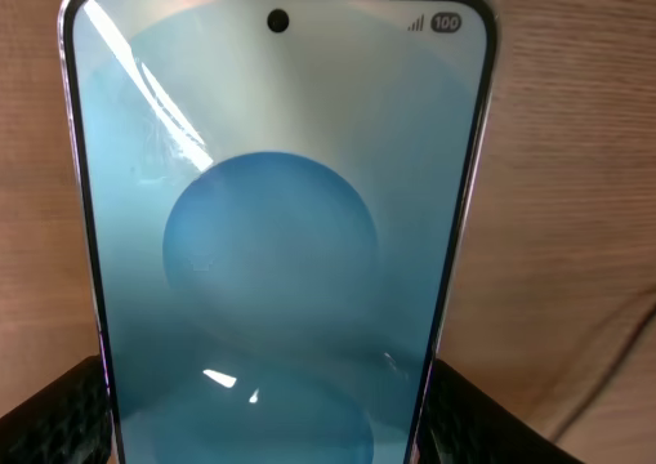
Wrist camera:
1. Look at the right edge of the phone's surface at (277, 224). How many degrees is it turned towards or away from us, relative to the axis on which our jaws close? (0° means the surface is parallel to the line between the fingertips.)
0°.
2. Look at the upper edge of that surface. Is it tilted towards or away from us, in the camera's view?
Towards.
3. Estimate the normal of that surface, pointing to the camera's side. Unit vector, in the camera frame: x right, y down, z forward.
[0.13, 0.34, -0.93]
